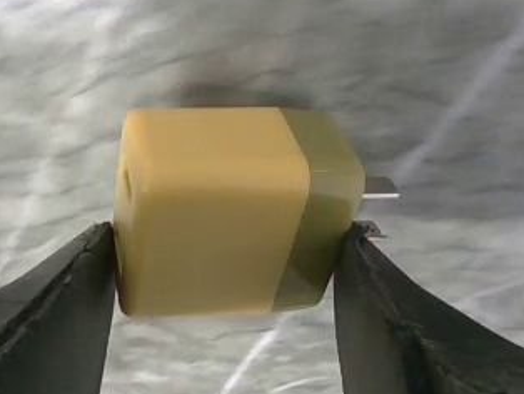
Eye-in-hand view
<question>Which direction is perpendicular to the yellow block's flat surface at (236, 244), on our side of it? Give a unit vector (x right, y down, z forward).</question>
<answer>(0.14, 0.64, -0.75)</answer>
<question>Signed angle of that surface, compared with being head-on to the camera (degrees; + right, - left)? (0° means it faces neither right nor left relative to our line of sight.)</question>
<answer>9</answer>
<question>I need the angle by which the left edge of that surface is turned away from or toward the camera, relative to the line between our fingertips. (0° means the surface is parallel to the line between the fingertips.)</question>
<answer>8 degrees toward the camera</answer>
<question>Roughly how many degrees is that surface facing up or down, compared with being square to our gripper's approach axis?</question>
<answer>13 degrees up</answer>
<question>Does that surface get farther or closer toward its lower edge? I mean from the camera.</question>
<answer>Farther</answer>
